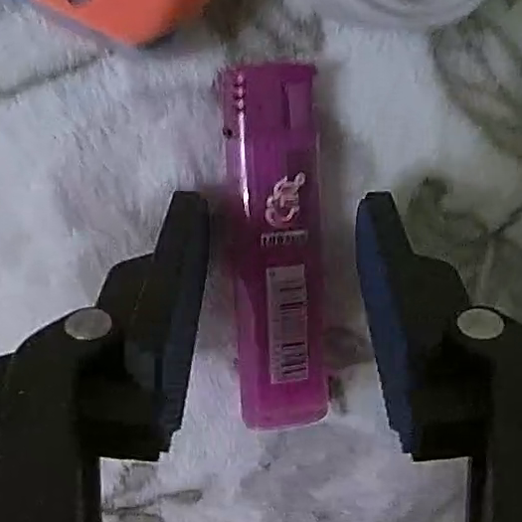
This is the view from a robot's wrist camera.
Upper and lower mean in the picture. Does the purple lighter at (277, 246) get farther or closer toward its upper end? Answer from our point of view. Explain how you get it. Ends: upper (267, 62); lower (287, 429)
Axis, lower to upper (right, down, forward): x=-0.05, y=-0.97, z=-0.24
Result: Closer
